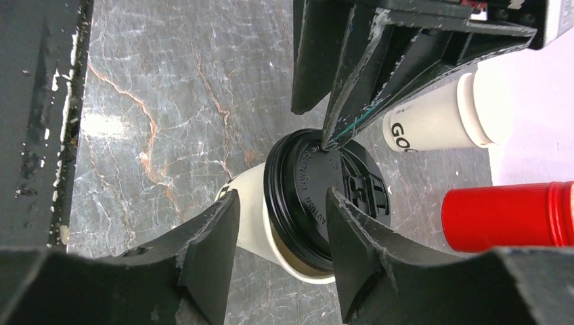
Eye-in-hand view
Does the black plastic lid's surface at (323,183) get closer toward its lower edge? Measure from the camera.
Yes.
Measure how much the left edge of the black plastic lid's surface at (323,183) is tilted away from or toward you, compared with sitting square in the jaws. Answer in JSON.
{"direction": "toward", "degrees": 33}
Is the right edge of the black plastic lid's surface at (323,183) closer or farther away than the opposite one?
Farther away.
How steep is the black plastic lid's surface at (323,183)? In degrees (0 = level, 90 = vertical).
12°.
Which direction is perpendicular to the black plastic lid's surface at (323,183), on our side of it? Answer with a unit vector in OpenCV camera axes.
x=0.54, y=-0.34, z=-0.77
